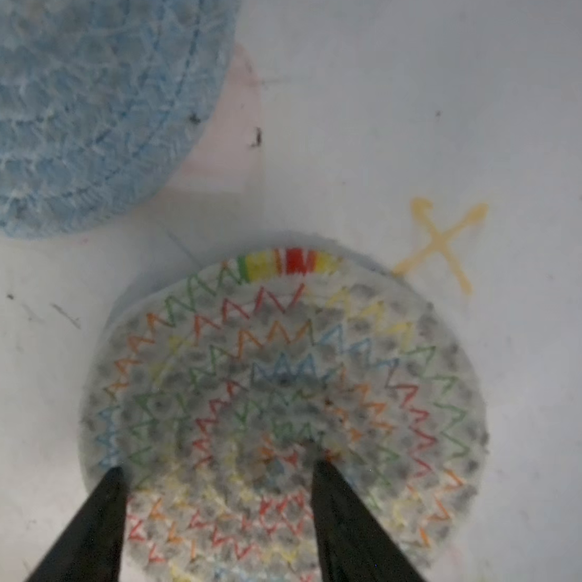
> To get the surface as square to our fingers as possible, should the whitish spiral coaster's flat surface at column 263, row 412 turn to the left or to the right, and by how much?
Turn it 2 degrees right.
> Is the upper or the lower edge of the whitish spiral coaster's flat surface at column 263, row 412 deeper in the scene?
Lower.
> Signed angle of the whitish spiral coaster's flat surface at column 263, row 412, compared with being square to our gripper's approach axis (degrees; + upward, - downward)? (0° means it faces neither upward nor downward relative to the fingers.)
17
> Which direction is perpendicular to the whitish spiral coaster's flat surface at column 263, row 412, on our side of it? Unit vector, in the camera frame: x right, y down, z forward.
(0.17, 0.21, -0.96)
